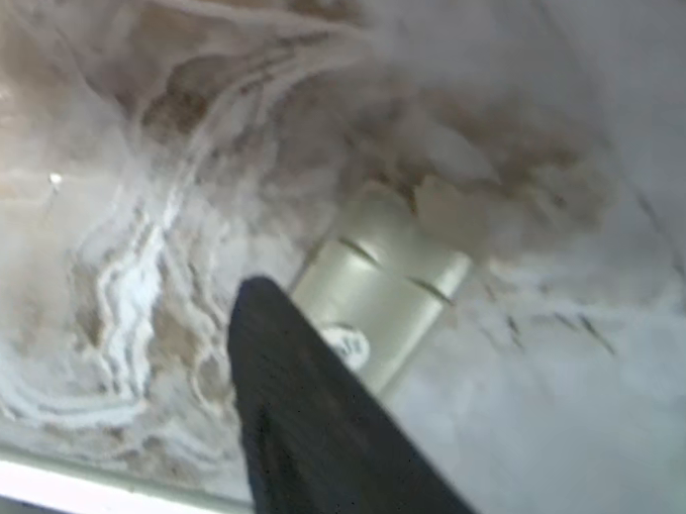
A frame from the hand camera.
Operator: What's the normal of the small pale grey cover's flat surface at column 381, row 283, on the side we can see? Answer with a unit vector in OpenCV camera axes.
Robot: (0.15, 0.57, -0.81)
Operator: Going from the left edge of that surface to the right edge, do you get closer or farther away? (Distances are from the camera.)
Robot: Farther away
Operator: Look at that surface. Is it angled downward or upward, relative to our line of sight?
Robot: Down
